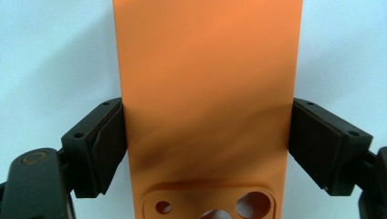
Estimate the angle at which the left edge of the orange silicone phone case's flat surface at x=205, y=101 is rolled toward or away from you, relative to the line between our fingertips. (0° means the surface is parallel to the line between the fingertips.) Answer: 1 degree toward me
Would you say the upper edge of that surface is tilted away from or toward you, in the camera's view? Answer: Toward me
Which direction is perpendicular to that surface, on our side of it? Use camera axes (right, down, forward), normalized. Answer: (0.02, 0.24, -0.97)
